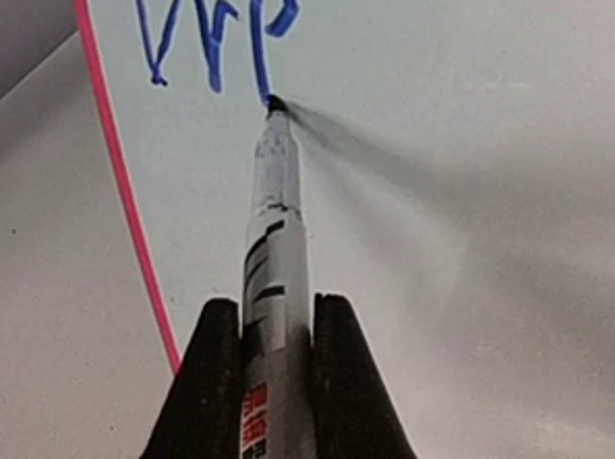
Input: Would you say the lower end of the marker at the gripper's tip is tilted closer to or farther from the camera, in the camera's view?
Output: closer to the camera
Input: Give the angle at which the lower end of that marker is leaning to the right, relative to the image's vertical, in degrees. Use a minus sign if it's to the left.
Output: 0
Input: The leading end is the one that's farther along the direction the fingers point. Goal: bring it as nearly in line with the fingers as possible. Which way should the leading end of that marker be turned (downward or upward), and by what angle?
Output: turn it 10° upward
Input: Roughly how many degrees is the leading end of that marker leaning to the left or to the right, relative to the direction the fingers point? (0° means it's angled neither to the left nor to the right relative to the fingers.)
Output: 0°
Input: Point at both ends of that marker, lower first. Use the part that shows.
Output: (275,458) and (278,96)
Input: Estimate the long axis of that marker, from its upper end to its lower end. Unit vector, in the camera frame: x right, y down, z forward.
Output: [0.03, 0.62, -0.78]
